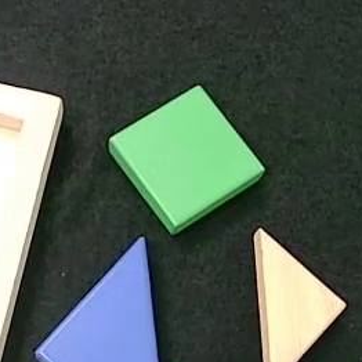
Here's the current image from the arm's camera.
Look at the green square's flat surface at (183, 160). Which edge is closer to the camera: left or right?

The left edge

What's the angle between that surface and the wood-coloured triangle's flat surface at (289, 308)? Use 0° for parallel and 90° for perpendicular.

1 degree

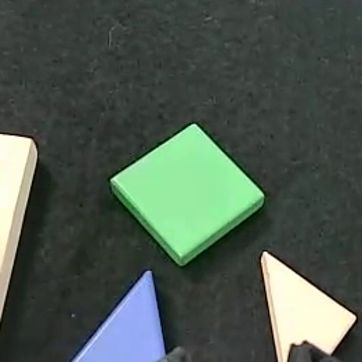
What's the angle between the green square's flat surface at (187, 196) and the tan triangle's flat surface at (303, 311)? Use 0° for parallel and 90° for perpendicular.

2 degrees

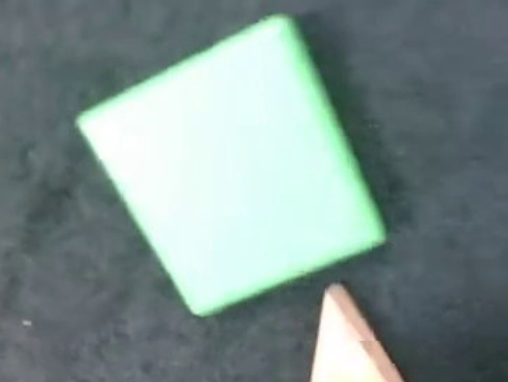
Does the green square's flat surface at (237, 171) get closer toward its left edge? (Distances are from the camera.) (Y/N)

N

